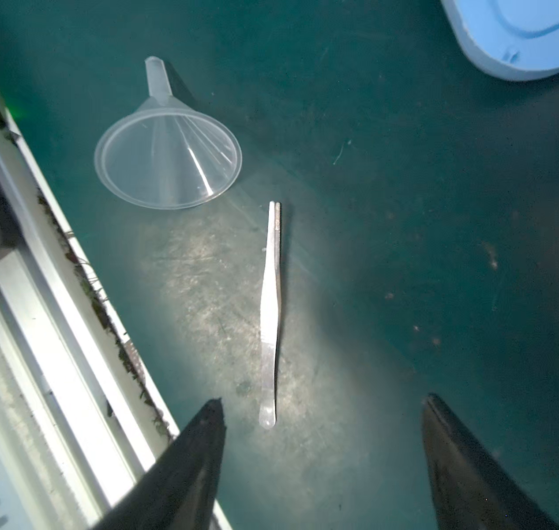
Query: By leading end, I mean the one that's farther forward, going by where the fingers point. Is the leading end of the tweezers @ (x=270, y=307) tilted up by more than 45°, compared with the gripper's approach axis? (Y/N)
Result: Y
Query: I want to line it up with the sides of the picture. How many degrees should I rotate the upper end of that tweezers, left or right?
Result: Turn it left by 2°
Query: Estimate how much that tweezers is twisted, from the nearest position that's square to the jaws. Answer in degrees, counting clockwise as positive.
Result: 3
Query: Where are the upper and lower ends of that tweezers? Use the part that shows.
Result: (x=275, y=201) and (x=265, y=428)
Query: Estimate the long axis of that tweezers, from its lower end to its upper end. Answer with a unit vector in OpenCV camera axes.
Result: [0.04, -1.00, -0.06]
